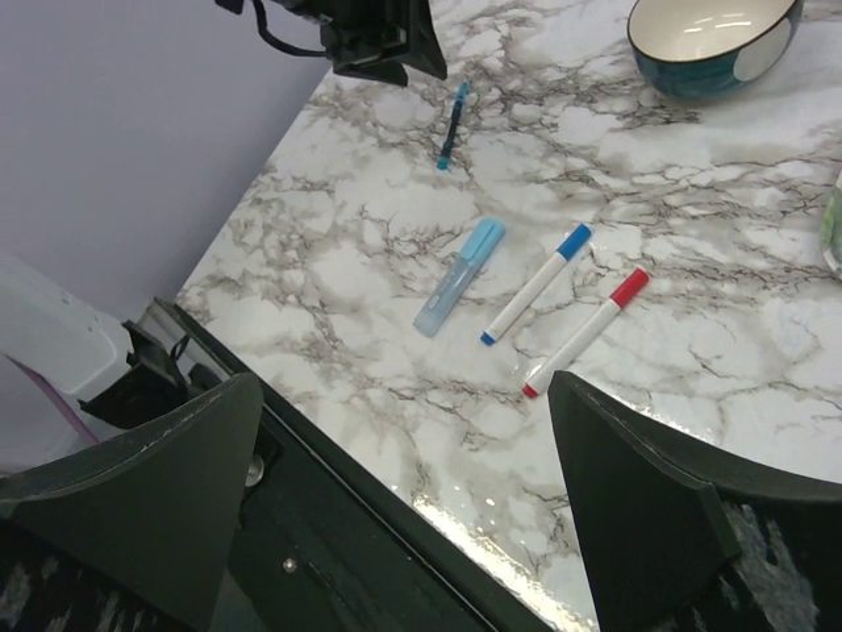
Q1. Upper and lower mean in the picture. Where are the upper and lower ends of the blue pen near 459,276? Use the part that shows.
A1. 496,219 and 421,332

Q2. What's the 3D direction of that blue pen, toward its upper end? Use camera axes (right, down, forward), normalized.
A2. (0.56, -0.83, 0.01)

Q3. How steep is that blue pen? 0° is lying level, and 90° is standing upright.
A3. 3 degrees

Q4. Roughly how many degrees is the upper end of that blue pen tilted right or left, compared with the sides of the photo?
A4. right by 34 degrees

